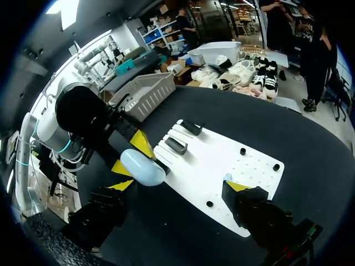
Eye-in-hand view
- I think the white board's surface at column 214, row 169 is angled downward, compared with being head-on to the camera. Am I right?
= nope
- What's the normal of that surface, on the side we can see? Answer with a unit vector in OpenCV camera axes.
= (-0.38, -0.59, -0.71)
